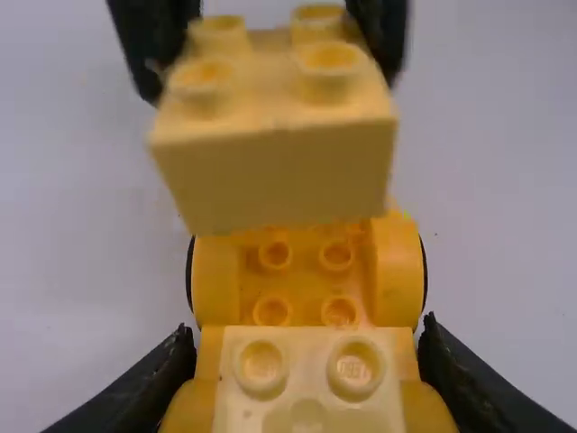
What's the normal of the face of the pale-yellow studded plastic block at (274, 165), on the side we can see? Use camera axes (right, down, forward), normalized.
(0.03, 0.73, -0.69)
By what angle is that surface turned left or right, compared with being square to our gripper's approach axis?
3° right
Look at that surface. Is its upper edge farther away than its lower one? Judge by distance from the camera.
no
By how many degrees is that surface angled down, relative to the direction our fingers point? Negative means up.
21
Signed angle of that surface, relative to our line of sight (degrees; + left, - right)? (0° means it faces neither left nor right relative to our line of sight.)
0
